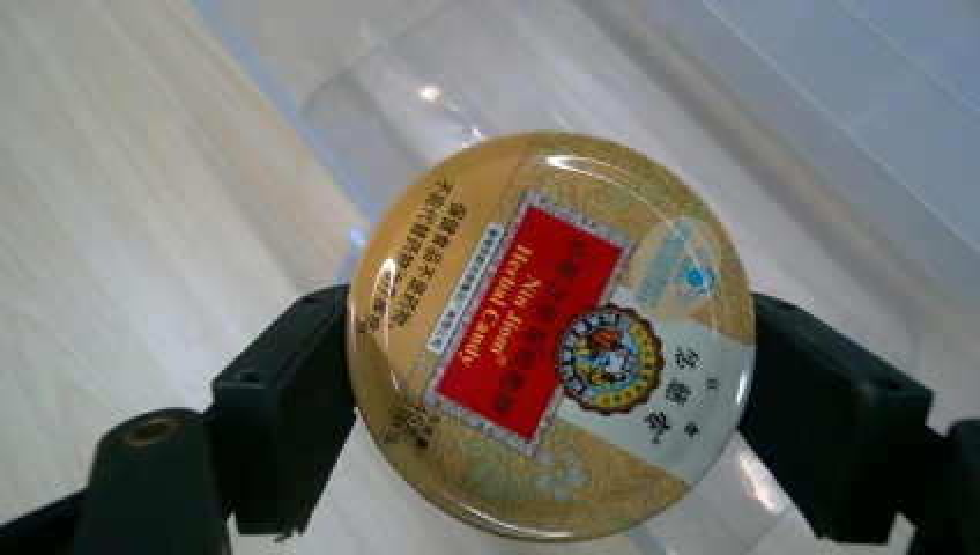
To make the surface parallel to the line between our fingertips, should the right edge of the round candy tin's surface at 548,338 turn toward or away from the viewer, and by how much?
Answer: Turn it away from the viewer by 2 degrees
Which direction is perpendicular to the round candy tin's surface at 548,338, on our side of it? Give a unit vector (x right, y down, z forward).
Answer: (-0.02, -0.12, -0.99)
